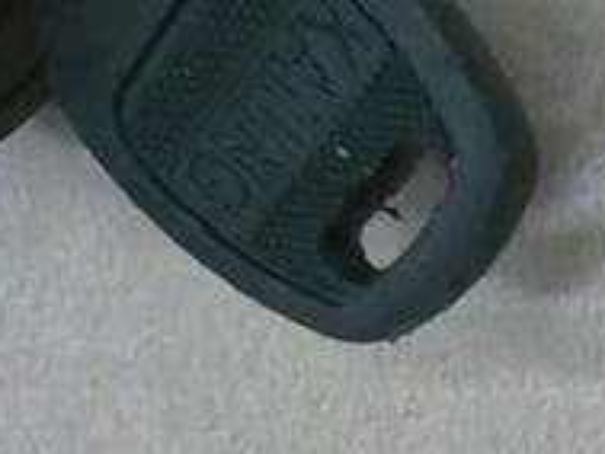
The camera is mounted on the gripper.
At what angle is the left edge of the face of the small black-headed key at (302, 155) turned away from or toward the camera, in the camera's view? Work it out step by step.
Normal (right, down, forward): [-0.54, 0.20, -0.82]
Result: Away by 33°
